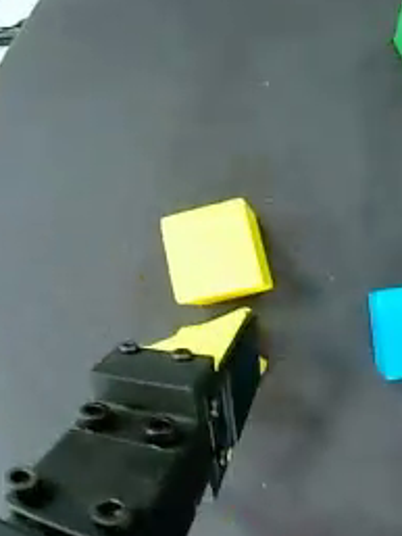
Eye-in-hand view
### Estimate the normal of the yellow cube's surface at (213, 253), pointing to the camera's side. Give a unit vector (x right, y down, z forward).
[-0.29, -0.08, -0.95]

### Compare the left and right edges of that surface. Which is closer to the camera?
the right edge

